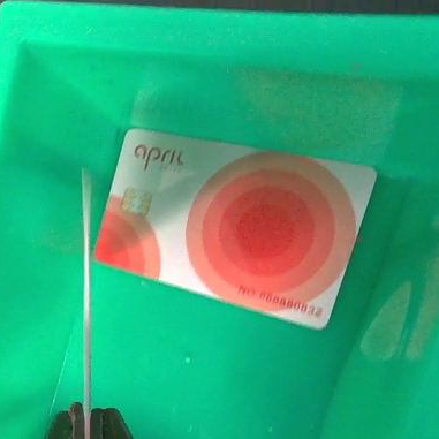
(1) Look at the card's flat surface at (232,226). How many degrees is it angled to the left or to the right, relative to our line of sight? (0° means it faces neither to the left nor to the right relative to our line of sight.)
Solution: 7 deg left
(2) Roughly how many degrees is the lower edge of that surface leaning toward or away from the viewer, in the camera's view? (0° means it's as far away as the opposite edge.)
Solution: 6 deg toward
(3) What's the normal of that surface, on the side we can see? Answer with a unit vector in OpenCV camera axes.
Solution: [-0.14, -0.11, -0.98]
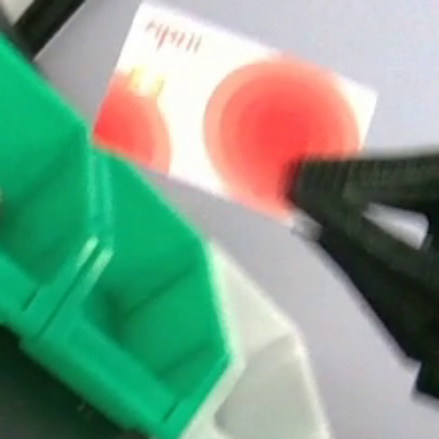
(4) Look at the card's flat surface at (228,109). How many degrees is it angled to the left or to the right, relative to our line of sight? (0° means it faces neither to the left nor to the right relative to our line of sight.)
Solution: 21 deg right
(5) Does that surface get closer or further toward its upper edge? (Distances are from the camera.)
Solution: further
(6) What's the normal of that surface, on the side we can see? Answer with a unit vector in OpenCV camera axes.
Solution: [0.32, -0.32, -0.89]
